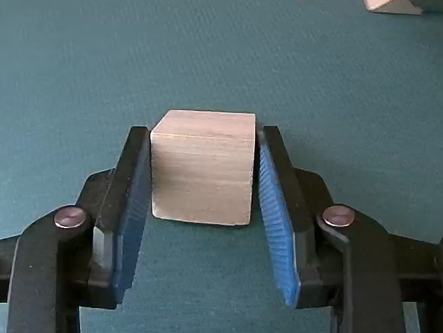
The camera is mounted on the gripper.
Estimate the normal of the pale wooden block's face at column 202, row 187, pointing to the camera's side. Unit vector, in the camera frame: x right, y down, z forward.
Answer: x=-0.10, y=0.46, z=-0.88
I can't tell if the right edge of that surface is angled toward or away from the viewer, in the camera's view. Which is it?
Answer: toward
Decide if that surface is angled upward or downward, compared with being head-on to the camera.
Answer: down
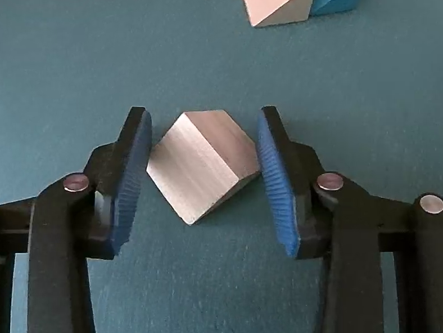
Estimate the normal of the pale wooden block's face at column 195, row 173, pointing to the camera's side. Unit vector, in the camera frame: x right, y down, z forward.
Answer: x=-0.44, y=0.18, z=-0.88
